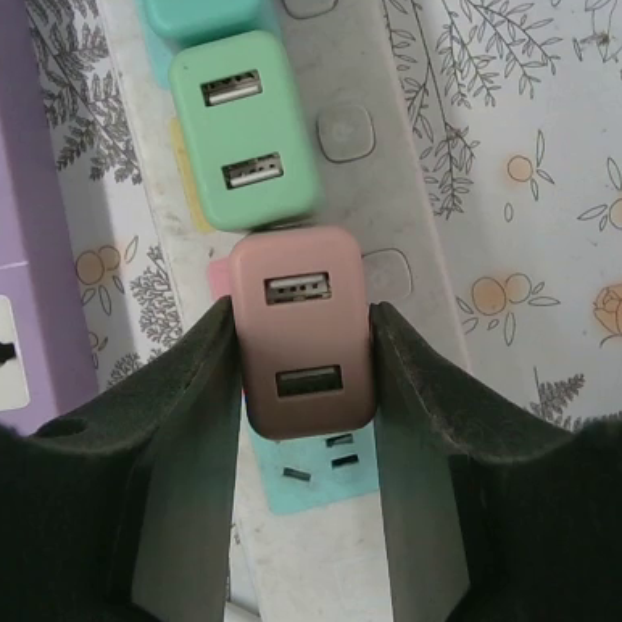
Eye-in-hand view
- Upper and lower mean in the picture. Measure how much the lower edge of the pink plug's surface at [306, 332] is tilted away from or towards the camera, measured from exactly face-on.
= 5° away from the camera
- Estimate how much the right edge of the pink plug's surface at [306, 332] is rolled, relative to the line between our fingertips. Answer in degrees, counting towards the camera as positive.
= -5
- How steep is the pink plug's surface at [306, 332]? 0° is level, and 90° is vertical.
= 9°
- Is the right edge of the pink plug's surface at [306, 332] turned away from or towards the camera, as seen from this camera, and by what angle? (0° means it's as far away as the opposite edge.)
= 4° away from the camera
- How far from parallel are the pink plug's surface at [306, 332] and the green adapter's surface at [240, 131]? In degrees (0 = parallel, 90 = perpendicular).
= 6°
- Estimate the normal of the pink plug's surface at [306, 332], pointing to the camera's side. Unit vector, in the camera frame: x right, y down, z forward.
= (0.08, 0.06, -1.00)
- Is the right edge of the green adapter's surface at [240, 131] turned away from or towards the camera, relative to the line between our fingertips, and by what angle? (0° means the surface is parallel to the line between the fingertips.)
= 0°
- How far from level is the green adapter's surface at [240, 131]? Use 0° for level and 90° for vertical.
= 2°
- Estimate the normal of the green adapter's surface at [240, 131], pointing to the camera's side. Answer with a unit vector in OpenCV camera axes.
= (0.00, 0.14, -0.99)
